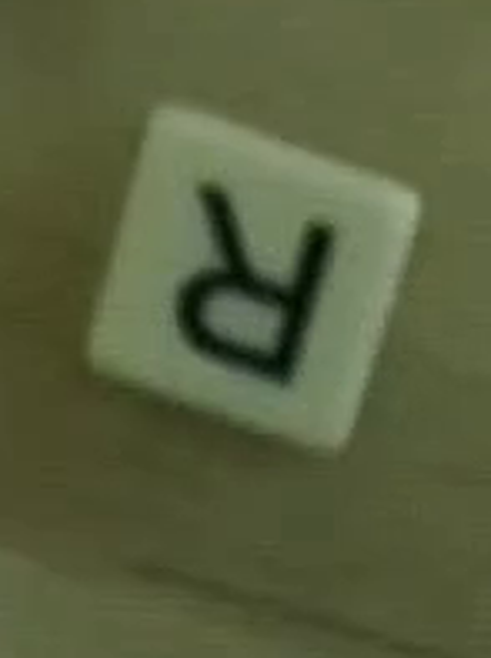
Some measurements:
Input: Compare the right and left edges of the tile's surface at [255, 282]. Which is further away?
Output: the left edge
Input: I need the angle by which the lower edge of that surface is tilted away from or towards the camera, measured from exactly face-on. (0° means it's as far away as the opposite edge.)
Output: away from the camera by 8°
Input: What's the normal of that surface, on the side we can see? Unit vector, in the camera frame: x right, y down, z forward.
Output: (-0.23, 0.15, -0.96)
